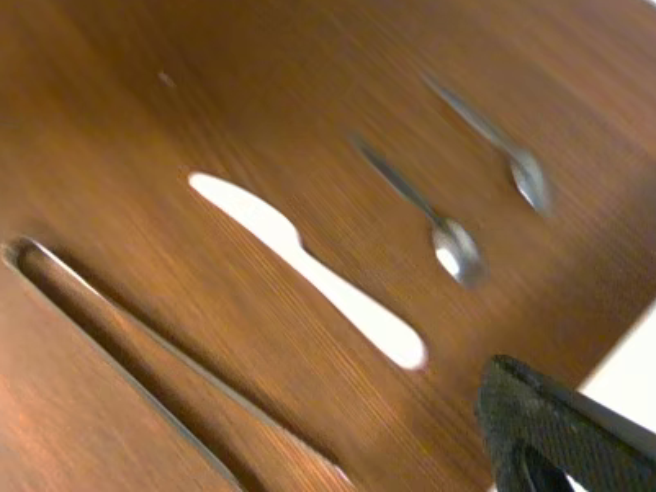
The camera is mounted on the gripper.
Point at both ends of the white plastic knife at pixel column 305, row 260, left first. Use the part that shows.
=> column 198, row 165 and column 422, row 365
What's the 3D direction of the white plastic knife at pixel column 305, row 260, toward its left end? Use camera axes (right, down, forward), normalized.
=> (-0.75, -0.65, 0.11)
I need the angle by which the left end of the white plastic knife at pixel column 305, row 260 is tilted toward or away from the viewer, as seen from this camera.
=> 8 degrees away
